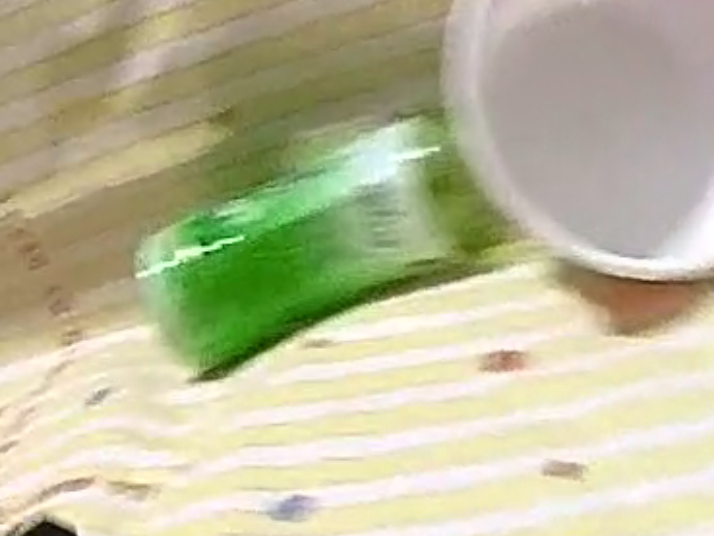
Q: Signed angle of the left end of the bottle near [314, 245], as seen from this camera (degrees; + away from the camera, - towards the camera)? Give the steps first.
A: Ends: left [151, 323]; right [482, 170]
Axis, right to left (right, down, forward): x=-0.87, y=0.36, z=0.33
Result: 21
